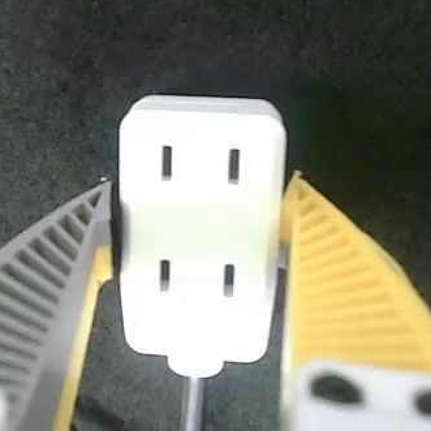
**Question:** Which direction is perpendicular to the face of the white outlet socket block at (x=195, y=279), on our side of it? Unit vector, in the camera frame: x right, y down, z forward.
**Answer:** [-0.06, 0.39, -0.92]

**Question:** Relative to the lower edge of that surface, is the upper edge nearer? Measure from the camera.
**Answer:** Yes.

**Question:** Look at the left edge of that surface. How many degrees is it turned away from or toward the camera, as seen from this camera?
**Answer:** Away by 6 degrees.

